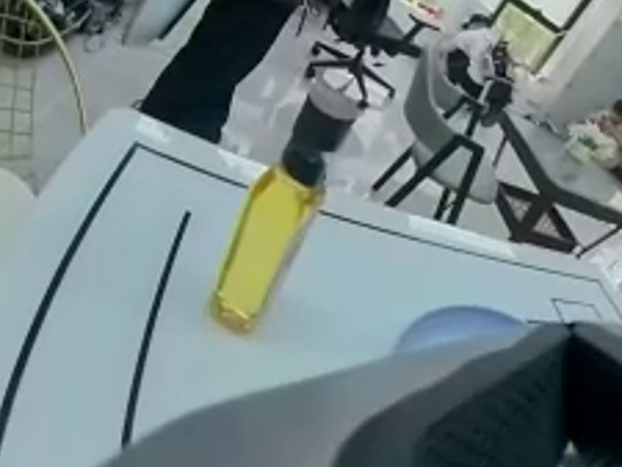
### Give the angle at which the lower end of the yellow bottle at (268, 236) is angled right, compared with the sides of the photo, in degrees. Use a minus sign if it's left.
-25

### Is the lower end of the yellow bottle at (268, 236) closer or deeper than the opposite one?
Deeper

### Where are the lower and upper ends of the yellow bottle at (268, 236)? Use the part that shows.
(228, 328) and (311, 150)

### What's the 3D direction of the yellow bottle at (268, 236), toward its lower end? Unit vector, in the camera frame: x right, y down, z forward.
[-0.38, 0.71, 0.59]

